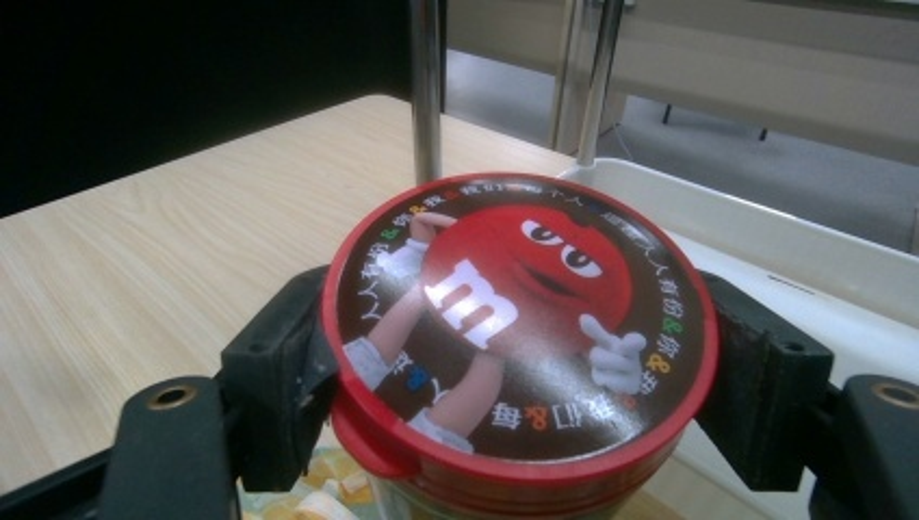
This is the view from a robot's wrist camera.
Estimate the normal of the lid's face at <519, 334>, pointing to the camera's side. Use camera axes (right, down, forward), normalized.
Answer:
(0.05, -0.68, -0.73)
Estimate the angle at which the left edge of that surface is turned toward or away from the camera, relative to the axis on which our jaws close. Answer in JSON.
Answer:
{"direction": "toward", "degrees": 2}
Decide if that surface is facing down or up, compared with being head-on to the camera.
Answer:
Up.
